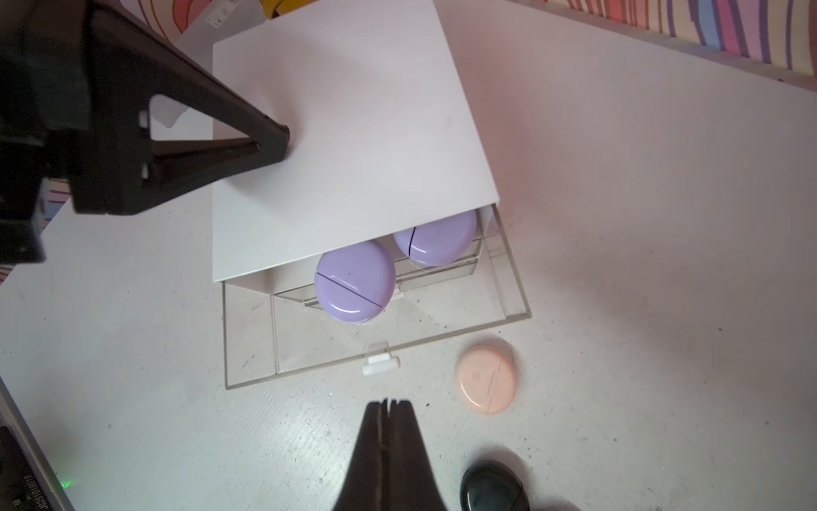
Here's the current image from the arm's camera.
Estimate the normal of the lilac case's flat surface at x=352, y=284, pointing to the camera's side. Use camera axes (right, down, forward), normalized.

(-0.09, -0.20, -0.98)

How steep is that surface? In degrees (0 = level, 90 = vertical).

6°

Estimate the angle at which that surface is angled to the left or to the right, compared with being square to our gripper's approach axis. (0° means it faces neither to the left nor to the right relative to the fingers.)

Left by 9°

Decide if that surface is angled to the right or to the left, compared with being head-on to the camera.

Left

